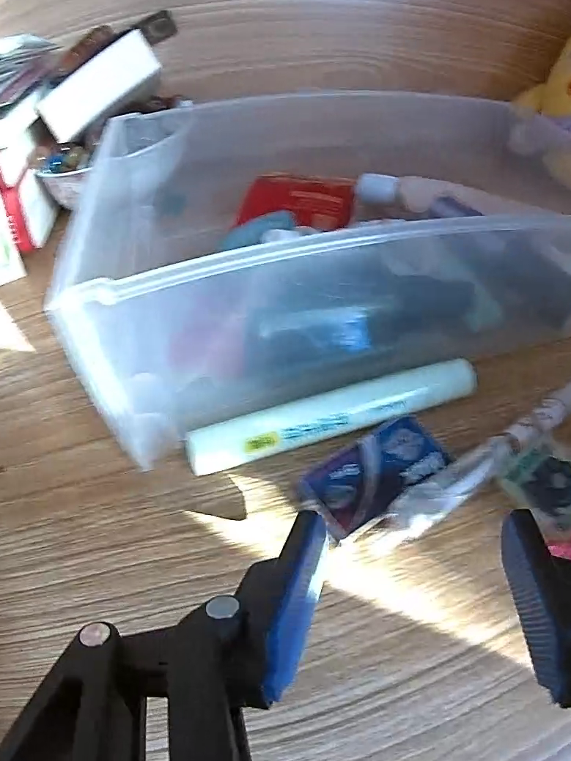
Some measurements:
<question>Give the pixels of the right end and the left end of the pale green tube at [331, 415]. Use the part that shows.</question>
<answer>[475, 371] and [188, 459]</answer>
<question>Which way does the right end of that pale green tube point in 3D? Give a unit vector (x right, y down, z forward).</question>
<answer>[0.96, -0.26, 0.13]</answer>
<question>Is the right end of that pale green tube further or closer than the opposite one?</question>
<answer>further</answer>
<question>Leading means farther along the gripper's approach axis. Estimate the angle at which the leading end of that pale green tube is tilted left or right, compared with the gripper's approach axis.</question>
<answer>64° right</answer>
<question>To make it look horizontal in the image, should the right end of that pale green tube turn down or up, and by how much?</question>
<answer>turn it 17° down</answer>
